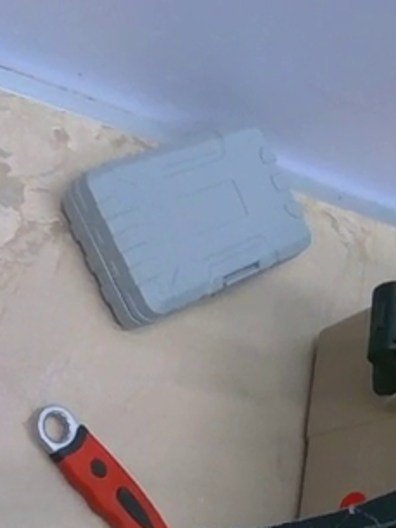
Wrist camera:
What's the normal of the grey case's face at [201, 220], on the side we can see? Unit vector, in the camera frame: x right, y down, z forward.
[0.61, -0.36, -0.70]
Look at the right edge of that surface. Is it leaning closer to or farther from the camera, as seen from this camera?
Farther
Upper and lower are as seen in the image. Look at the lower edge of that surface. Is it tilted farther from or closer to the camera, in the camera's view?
Closer
